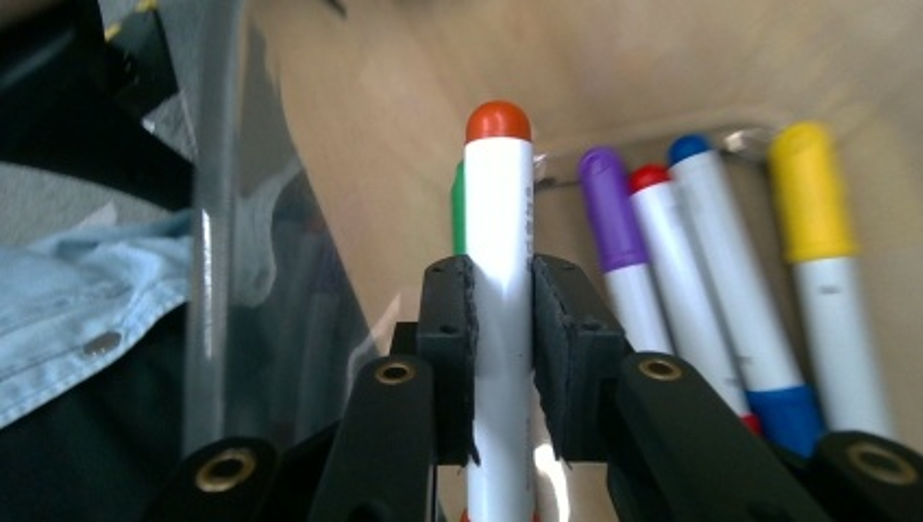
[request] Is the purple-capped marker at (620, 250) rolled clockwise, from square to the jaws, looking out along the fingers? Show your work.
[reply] Ends: upper (592, 148); lower (649, 355)
Axis, lower to upper (right, down, forward): x=-0.18, y=-0.96, z=0.22
Fingers: x=-0.01, y=-0.31, z=0.95
Result: no
